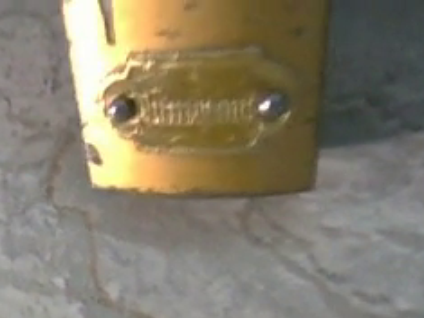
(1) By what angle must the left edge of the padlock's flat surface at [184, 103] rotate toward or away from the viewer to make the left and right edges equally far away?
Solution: turn it 8° toward the viewer
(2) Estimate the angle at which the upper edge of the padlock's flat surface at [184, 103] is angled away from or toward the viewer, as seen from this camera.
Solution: 19° toward the viewer
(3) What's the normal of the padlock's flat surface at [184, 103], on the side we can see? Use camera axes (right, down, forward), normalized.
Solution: x=-0.09, y=0.38, z=-0.92
